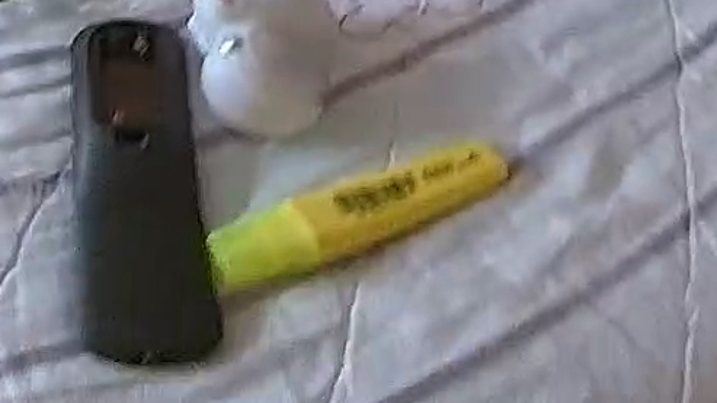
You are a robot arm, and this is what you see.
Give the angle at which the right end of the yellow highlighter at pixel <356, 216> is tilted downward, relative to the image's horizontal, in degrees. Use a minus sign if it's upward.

-21

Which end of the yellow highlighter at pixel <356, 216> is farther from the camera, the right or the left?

right

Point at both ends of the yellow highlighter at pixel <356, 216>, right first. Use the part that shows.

<500, 152> and <208, 267>

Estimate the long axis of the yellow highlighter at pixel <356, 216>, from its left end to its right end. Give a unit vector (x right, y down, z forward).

x=0.88, y=-0.39, z=0.29

